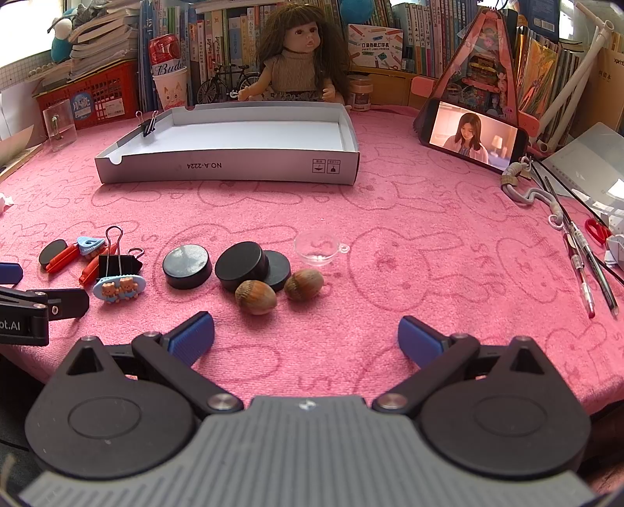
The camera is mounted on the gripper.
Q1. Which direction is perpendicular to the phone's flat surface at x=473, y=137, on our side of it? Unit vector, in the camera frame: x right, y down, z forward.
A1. [-0.47, 0.17, -0.86]

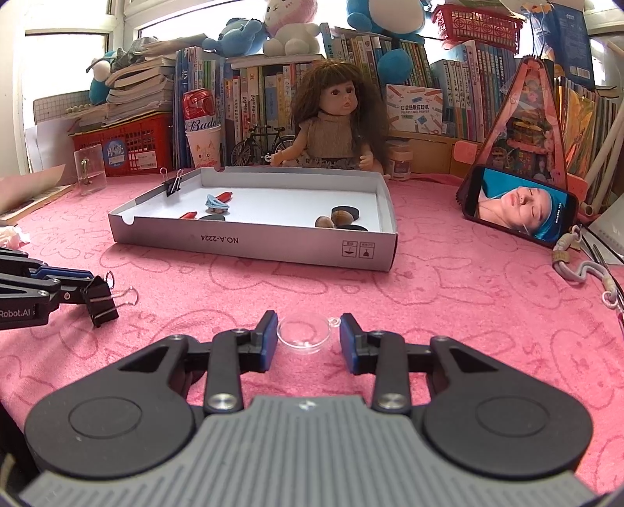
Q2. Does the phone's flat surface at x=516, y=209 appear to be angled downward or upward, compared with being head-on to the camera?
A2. Upward.

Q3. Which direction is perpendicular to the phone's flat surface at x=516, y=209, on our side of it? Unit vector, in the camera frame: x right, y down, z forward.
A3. [-0.59, -0.08, -0.81]

